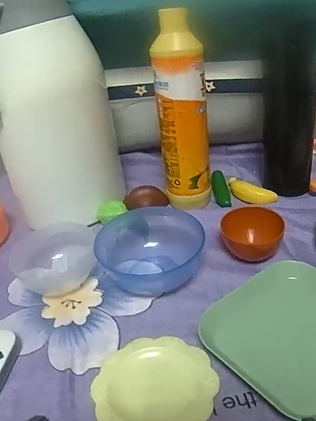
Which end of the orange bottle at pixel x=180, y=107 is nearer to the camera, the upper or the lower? upper
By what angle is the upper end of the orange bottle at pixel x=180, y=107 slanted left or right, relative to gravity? 1 degree right
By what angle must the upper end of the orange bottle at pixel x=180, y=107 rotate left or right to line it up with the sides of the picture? turn it 5 degrees right
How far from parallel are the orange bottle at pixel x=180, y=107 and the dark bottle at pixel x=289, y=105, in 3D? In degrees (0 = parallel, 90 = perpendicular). 2 degrees
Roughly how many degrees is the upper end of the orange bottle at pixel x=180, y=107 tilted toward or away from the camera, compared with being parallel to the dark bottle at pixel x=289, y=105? 1 degree away
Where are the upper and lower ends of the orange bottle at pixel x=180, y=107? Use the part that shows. x=170, y=8 and x=188, y=209
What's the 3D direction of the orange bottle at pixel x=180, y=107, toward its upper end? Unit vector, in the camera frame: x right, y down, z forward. (-0.11, -0.86, -0.49)
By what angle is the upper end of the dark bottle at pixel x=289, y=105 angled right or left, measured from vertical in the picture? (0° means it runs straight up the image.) 0 degrees
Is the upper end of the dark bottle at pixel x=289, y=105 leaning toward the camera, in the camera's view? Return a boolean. true
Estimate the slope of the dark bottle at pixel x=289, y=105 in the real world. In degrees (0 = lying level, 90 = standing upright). 87 degrees
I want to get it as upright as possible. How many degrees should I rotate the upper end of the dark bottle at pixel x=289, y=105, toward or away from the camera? turn it 2 degrees toward the camera
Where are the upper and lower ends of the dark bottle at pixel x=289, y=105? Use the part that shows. x=286, y=16 and x=287, y=196
